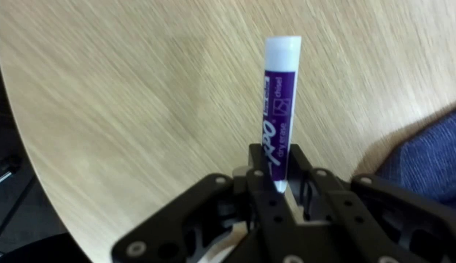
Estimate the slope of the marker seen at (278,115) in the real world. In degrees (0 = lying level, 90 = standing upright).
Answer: 1°
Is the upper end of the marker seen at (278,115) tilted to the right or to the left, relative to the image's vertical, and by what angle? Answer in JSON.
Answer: {"direction": "right", "degrees": 3}
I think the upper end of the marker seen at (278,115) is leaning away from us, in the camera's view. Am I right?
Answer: No
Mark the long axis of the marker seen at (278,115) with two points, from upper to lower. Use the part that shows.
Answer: (282,36) and (275,191)
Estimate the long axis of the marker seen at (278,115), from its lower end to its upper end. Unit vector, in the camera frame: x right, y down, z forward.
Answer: x=-0.03, y=-0.92, z=-0.40
